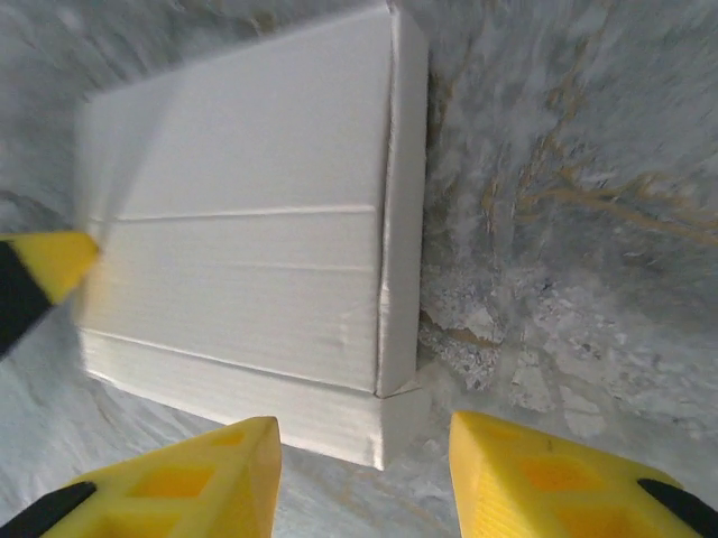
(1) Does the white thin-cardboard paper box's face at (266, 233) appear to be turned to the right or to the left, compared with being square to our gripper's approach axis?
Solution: To the left.
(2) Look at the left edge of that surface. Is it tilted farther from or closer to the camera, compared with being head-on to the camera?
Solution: Farther from the camera.
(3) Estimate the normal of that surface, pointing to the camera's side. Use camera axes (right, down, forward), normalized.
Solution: x=-0.52, y=-0.01, z=-0.85
